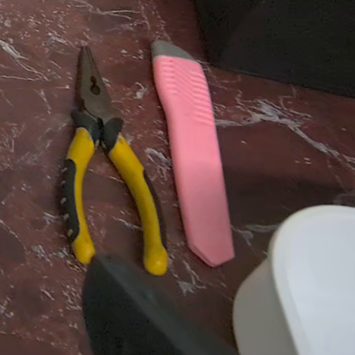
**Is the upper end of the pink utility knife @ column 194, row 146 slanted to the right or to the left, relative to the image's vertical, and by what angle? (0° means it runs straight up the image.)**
left by 10 degrees

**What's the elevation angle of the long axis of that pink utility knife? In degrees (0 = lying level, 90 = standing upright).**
4 degrees

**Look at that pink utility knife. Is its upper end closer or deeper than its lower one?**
deeper

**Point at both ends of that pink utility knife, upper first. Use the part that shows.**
column 175, row 38 and column 214, row 266

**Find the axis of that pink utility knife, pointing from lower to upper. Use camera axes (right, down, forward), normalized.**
[-0.04, -0.88, 0.47]

